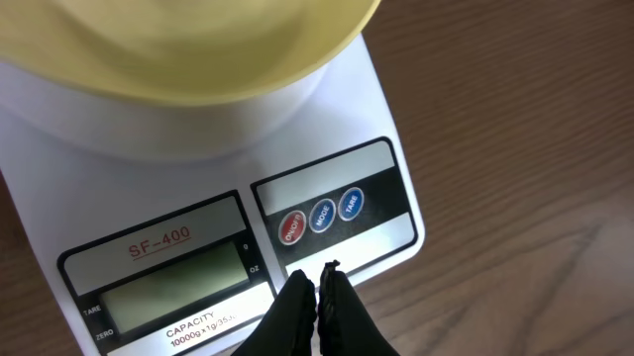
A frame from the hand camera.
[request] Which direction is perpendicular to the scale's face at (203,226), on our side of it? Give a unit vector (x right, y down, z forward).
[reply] x=0.28, y=0.03, z=-0.96
